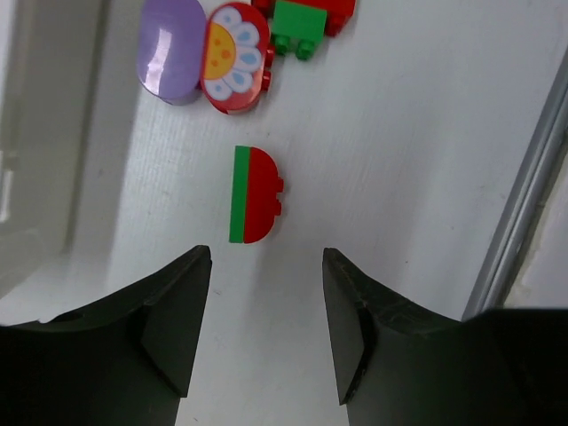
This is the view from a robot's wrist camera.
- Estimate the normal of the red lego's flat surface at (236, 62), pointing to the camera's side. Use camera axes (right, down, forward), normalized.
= x=0.11, y=0.17, z=-0.98
